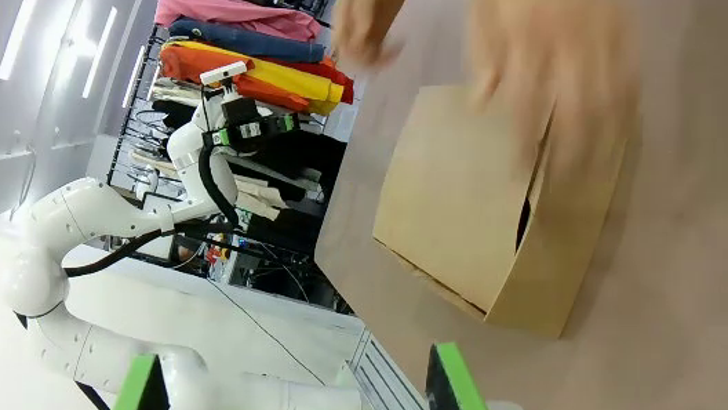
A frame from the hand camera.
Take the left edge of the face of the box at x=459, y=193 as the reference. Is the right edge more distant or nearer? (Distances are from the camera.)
nearer
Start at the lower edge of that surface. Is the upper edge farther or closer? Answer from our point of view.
farther
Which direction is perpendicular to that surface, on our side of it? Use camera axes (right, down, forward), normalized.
[-0.90, -0.25, -0.35]
